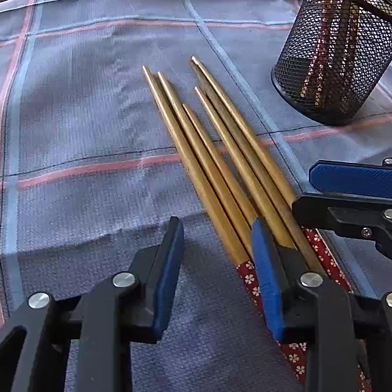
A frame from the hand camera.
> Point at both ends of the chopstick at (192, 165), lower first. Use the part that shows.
(242, 263) and (144, 65)
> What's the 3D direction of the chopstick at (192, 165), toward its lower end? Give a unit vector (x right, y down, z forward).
(0.39, 0.82, -0.43)
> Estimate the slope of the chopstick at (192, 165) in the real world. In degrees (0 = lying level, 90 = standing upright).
2°
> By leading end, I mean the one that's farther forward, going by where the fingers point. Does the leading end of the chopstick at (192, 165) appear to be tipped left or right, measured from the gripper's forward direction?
Left
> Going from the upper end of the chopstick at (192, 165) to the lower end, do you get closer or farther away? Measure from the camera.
Closer
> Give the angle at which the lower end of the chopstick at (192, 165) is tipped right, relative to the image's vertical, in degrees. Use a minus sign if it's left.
26
